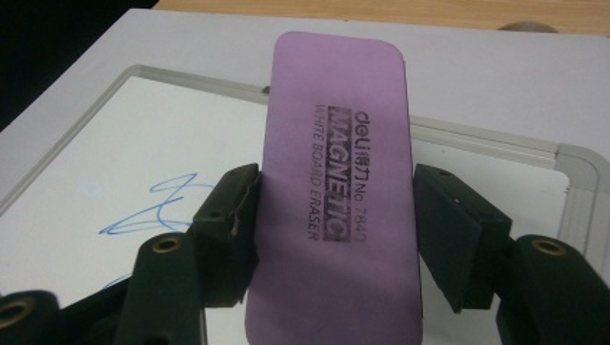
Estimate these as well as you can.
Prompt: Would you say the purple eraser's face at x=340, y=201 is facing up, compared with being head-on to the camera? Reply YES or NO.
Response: YES

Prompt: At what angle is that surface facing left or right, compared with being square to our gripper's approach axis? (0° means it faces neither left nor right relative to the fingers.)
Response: left by 1°

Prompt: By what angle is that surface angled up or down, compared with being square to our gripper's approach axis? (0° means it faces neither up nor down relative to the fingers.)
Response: up by 35°

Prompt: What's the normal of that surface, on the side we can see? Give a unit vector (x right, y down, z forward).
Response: (0.00, -0.30, -0.96)

